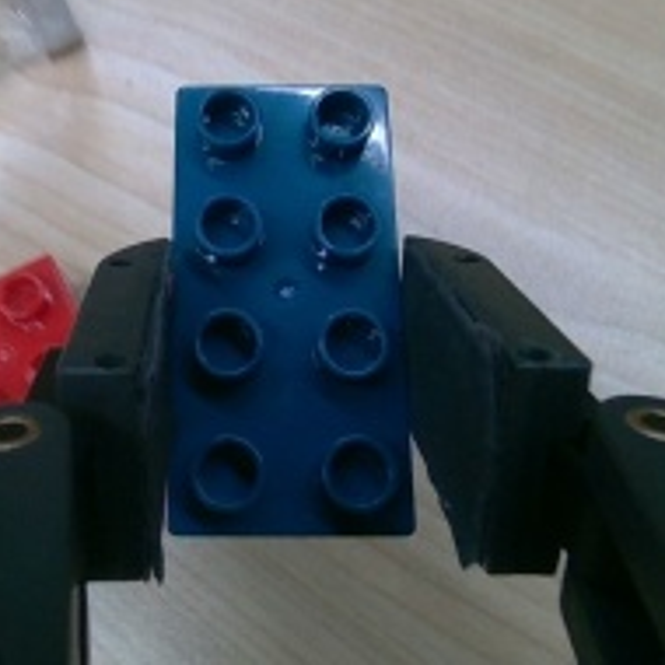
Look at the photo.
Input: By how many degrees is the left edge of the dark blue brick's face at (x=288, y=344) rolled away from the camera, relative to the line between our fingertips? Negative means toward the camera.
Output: 3
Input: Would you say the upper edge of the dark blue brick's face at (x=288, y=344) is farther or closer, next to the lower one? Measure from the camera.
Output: farther
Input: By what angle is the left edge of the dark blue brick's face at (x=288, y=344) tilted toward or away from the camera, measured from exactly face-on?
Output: 3° toward the camera
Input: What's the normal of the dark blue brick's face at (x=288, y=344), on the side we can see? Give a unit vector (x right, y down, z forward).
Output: x=0.10, y=-0.18, z=-0.98
